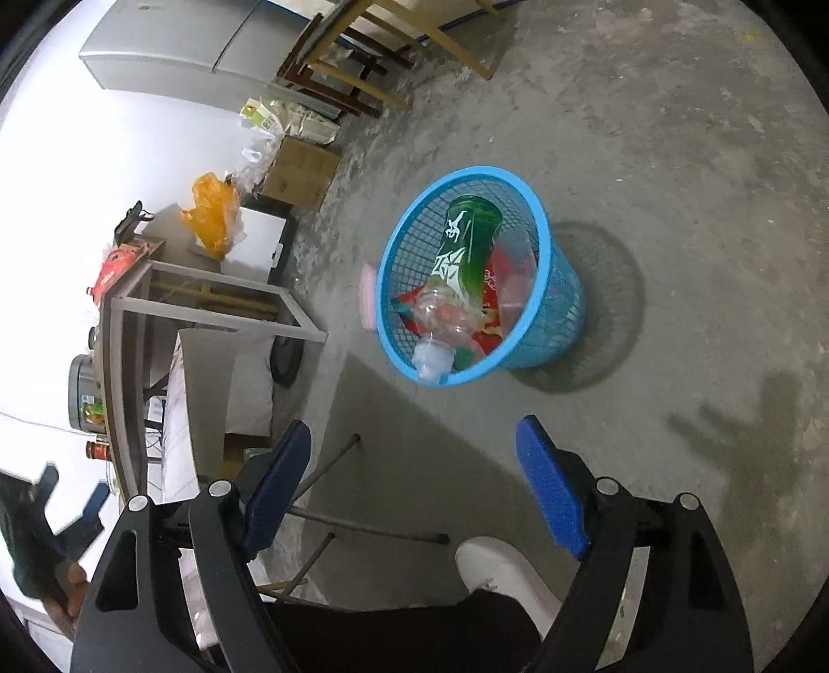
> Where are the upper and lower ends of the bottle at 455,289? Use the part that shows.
480,197 and 429,382
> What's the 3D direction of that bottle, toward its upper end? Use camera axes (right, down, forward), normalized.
x=0.29, y=-0.94, z=0.19
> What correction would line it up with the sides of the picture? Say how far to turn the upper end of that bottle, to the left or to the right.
Turn it 15° to the left
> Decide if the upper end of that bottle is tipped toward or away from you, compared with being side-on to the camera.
Away from me
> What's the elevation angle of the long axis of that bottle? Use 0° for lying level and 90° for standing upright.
12°
